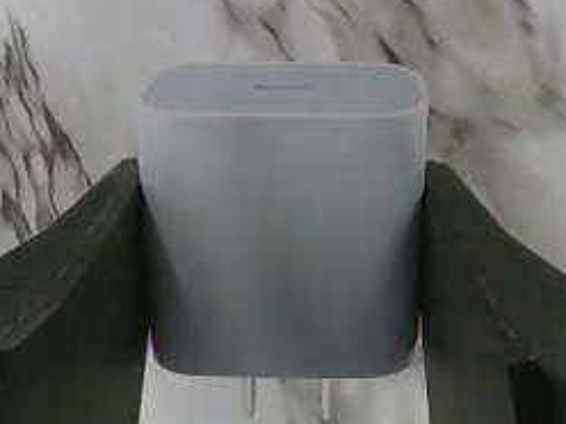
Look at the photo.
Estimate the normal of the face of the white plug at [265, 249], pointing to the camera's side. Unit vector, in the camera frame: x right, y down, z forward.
(-0.07, 0.43, -0.90)
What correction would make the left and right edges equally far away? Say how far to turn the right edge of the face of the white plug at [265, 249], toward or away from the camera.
turn it 6 degrees away from the camera
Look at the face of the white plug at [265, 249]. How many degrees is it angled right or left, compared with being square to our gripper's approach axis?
2 degrees left
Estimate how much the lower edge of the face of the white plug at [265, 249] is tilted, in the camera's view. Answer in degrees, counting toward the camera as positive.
-28
